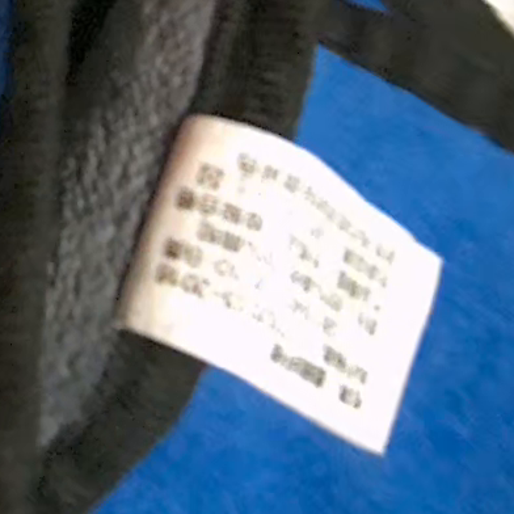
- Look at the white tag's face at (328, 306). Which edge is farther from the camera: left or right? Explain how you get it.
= Normal (right, down, forward): x=0.75, y=0.05, z=-0.66
Result: Right.
